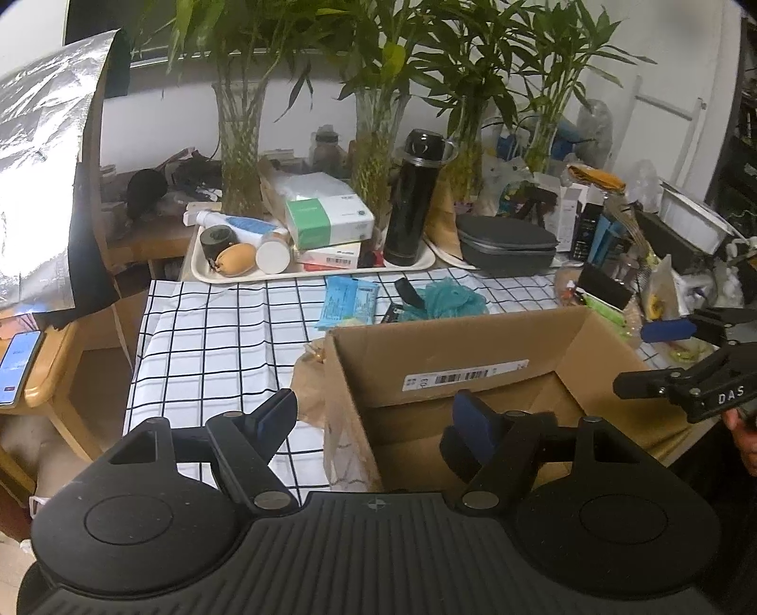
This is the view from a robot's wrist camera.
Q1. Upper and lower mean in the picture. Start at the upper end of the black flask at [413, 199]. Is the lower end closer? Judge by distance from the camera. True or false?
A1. False

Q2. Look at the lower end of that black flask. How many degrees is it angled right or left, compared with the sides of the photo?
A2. Left by 13 deg

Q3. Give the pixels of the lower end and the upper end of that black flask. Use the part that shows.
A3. [397, 269] and [429, 131]

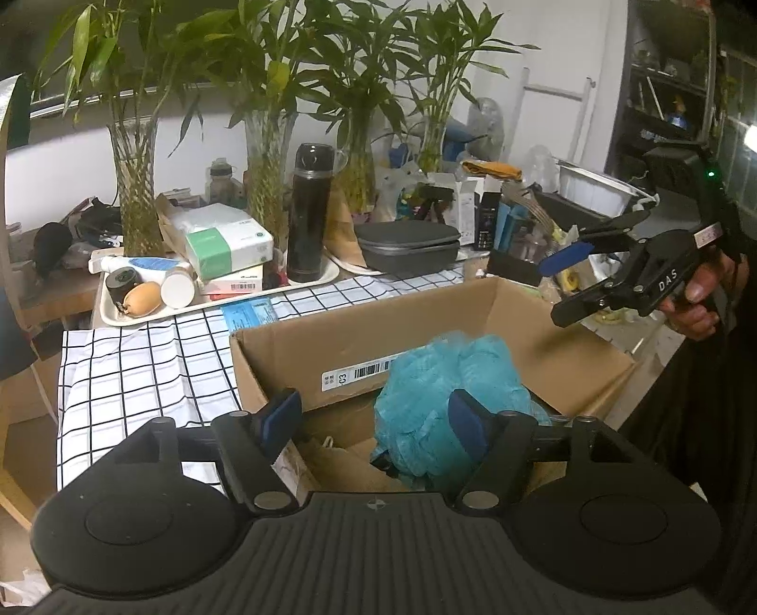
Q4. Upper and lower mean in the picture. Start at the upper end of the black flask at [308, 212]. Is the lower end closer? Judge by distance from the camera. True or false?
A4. False

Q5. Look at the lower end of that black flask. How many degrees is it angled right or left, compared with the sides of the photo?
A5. Left by 8 deg

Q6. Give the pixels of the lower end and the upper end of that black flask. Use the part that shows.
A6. [299, 282] and [318, 143]

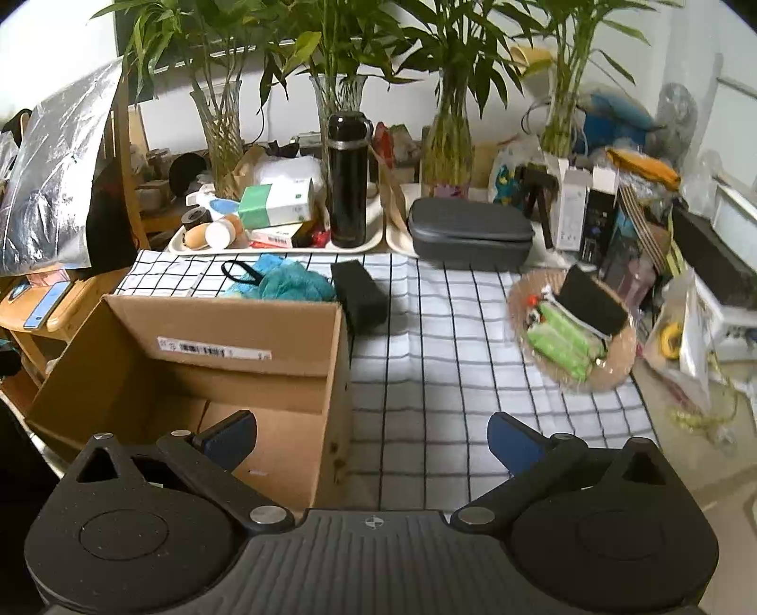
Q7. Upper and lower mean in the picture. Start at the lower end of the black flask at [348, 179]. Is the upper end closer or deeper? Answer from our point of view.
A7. Closer

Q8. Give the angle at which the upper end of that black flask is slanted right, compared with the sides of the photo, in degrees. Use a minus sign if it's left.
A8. 1

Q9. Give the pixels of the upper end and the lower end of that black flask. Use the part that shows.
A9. [349, 111] and [347, 248]

